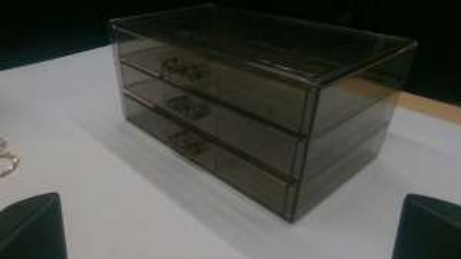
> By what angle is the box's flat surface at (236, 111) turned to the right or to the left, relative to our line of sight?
To the left by 45°
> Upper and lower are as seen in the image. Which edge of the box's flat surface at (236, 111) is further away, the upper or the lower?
The lower edge
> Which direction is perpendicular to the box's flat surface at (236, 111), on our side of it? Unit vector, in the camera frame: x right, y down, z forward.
x=-0.69, y=0.29, z=-0.66
